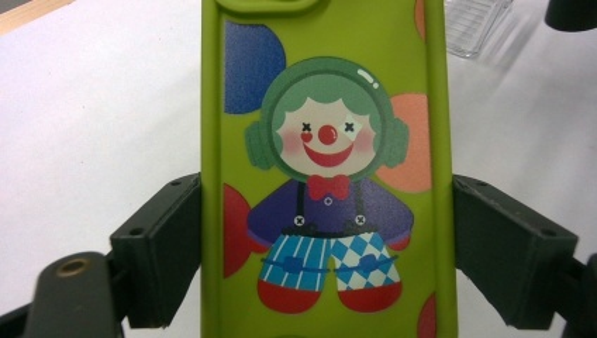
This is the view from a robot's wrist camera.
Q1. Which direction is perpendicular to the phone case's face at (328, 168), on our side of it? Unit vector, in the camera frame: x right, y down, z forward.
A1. x=0.00, y=-0.05, z=-1.00

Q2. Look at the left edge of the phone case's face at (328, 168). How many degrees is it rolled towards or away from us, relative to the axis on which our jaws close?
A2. 0°

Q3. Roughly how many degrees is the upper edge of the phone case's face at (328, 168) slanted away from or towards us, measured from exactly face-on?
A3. 3° away

